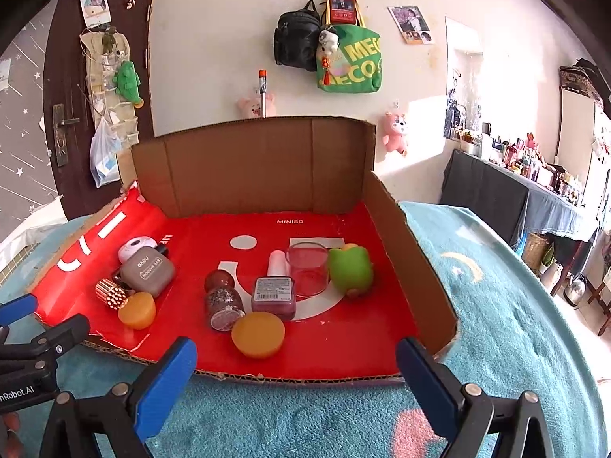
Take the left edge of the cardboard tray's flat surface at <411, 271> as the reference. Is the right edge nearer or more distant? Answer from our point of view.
Nearer
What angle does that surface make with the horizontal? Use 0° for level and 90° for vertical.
87 deg
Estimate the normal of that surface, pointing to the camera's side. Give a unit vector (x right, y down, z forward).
[-1.00, 0.03, 0.03]
